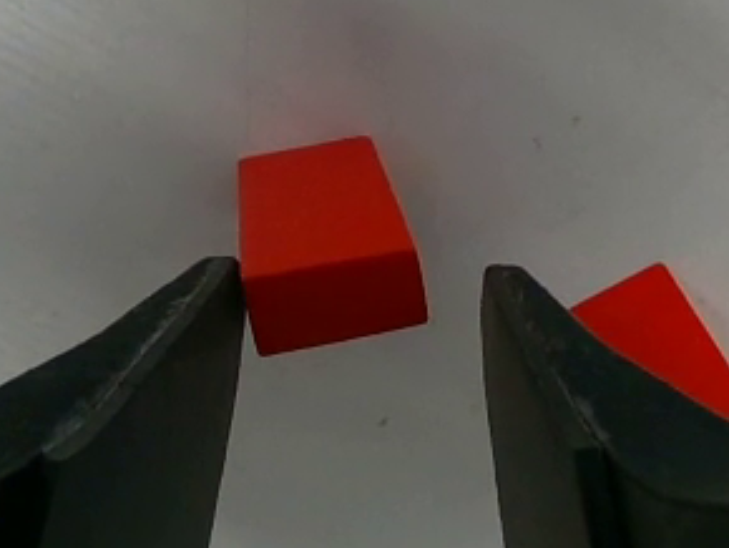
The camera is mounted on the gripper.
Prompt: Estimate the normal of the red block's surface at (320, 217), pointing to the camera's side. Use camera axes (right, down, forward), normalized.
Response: (-0.11, -0.88, -0.46)

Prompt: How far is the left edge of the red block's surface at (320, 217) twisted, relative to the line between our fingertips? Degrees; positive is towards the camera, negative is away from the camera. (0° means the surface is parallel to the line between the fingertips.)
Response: -6

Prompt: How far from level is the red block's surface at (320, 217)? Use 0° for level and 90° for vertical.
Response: 90 degrees

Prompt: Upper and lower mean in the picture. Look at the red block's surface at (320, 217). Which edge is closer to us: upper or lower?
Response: lower

